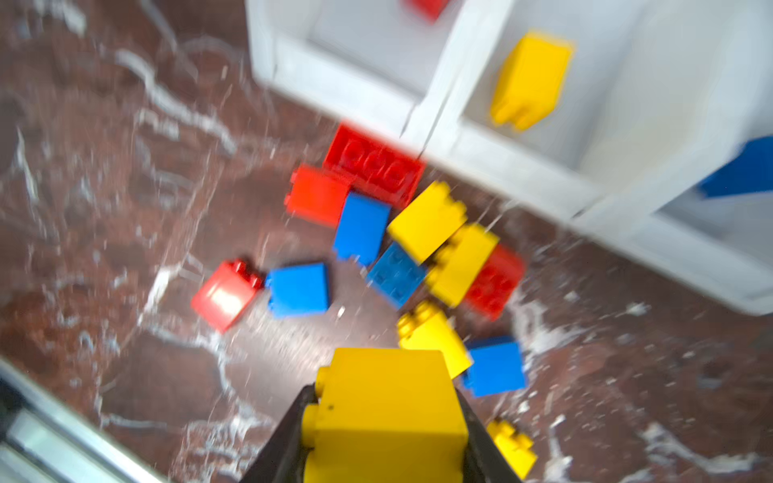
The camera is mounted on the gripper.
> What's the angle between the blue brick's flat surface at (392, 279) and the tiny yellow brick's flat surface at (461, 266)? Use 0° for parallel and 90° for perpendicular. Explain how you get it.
Normal (right, down, forward): [0.00, 0.02, -1.00]
Other normal: [0.00, 0.00, -1.00]
Result: 1 deg
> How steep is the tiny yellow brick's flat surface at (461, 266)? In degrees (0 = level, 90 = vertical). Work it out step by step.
Normal (right, down, forward): [0.00, 0.00, -1.00]
Up: [0.02, 0.01, -1.00]
Result: 2 deg
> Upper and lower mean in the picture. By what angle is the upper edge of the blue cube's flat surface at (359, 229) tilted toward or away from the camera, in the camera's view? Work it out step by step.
Normal (right, down, forward): [0.00, 0.00, -1.00]
Result: 2 deg away
